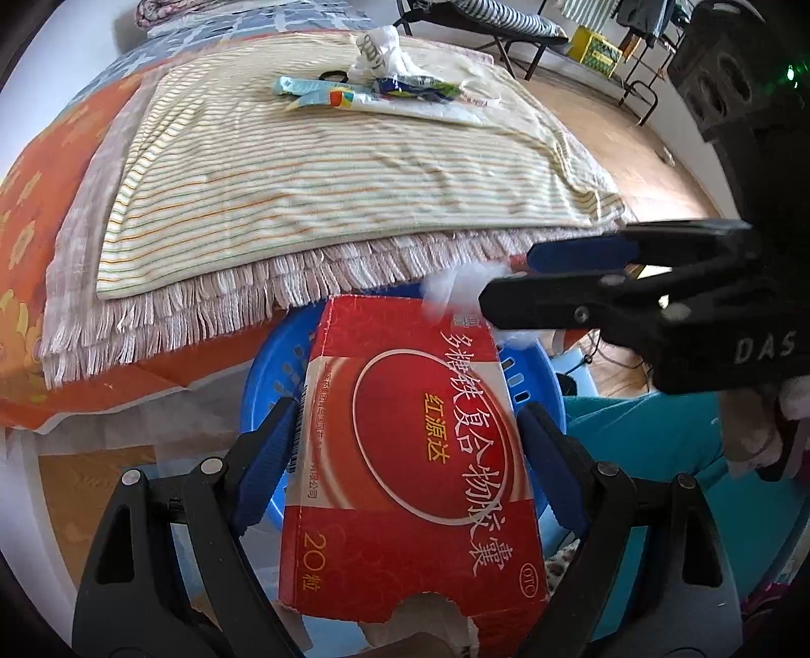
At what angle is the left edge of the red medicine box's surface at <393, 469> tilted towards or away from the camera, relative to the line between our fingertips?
4 degrees towards the camera
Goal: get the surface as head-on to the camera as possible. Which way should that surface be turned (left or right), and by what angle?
turn it 3 degrees left
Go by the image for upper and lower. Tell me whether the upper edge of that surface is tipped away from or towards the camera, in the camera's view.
away from the camera
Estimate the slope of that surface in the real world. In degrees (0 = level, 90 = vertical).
23 degrees
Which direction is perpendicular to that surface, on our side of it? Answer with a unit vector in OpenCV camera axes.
[0.08, -0.68, -0.73]
